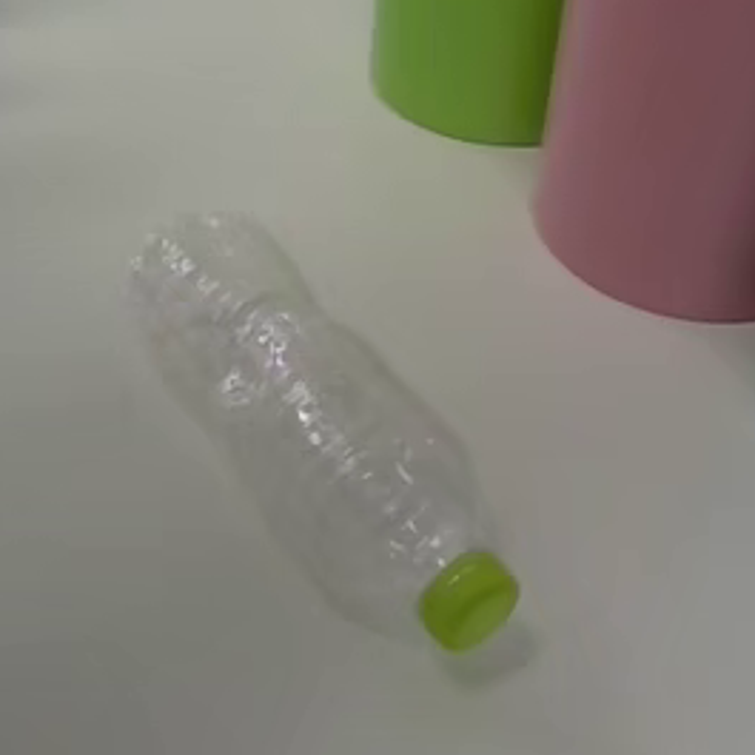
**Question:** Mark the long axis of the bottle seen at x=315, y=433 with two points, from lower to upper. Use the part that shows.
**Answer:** x=485, y=639 and x=152, y=236

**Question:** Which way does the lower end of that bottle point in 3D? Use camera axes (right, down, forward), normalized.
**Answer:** (0.57, 0.61, -0.55)

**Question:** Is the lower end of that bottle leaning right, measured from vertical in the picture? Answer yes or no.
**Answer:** yes

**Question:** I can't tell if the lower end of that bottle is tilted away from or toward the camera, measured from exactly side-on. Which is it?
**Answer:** toward the camera

